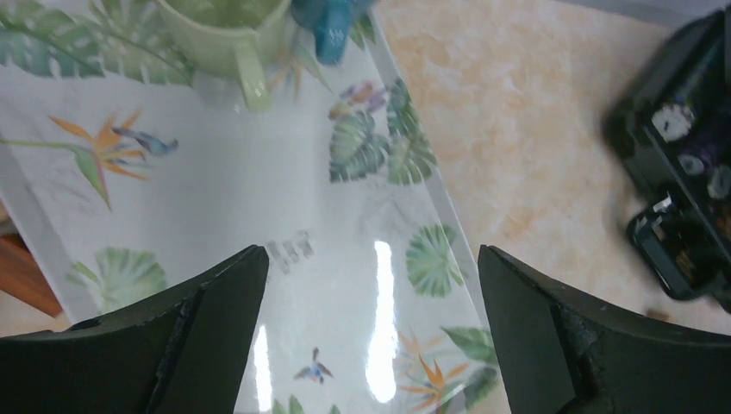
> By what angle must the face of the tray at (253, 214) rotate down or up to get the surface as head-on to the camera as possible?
Turn it 1 degree up.
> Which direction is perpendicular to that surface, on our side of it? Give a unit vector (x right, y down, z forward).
x=0.30, y=0.00, z=-0.95
